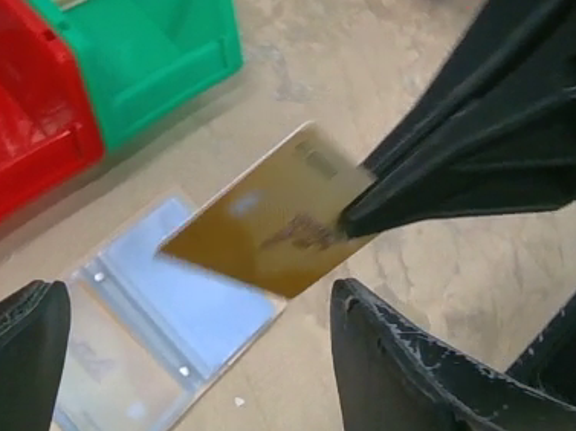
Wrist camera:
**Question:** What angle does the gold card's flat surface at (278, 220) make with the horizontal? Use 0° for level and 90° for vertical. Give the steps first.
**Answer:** Normal (right, down, forward): [0.48, 0.72, -0.51]
Up: [0.39, -0.41, -0.82]
Result: 71 degrees

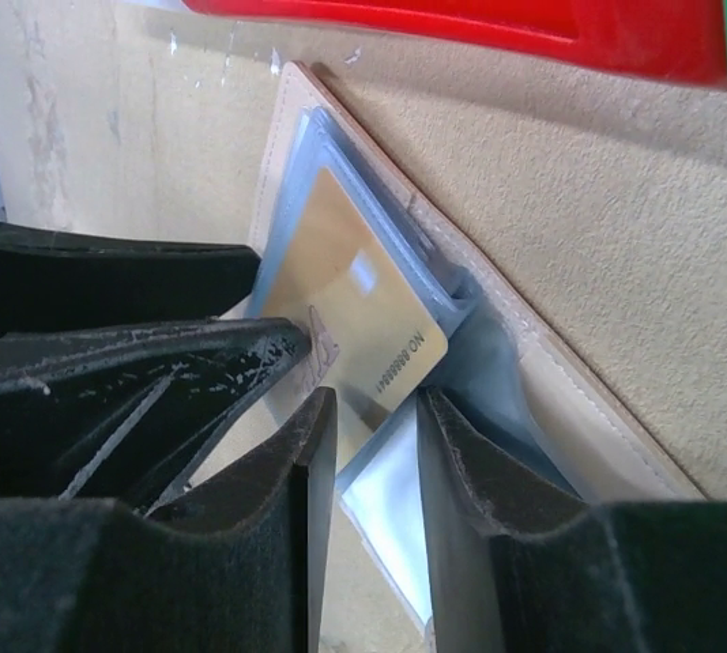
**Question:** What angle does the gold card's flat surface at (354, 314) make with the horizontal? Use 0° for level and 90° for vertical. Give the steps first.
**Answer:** Normal (right, down, forward): [-0.79, 0.17, -0.58]
Up: [-0.77, 0.23, -0.59]
Result: 4 degrees

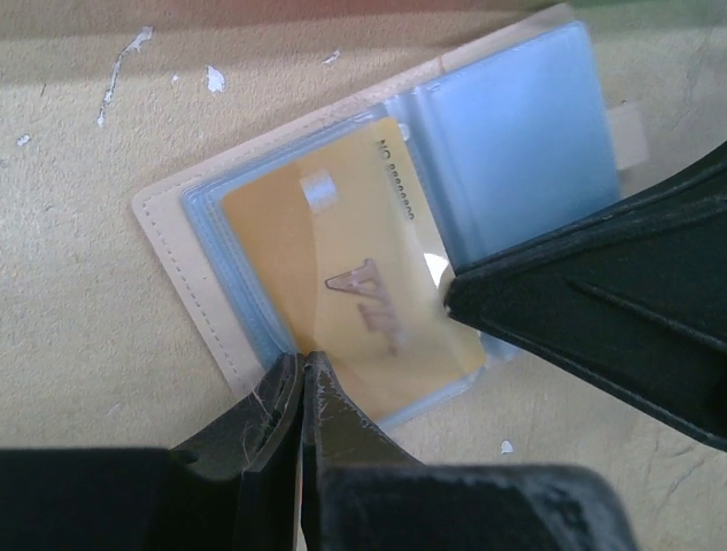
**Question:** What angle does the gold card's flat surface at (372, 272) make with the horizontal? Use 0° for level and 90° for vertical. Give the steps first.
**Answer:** Normal (right, down, forward): [0.21, 0.18, -0.96]
Up: [0.37, 0.10, -0.92]
Result: 10 degrees

